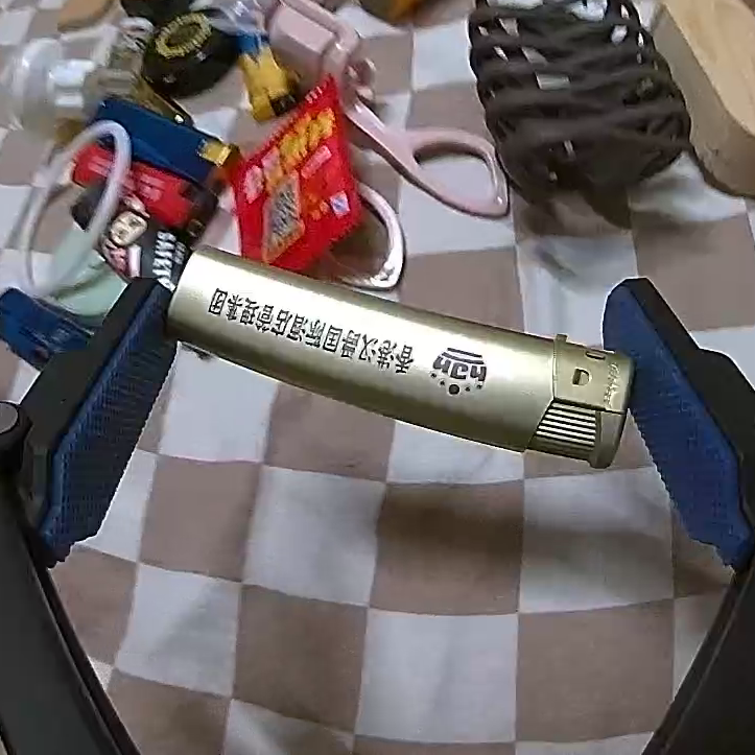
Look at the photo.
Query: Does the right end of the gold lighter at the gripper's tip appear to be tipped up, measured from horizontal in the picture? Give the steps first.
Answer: Ends: right 625,416; left 176,284
Result: No.
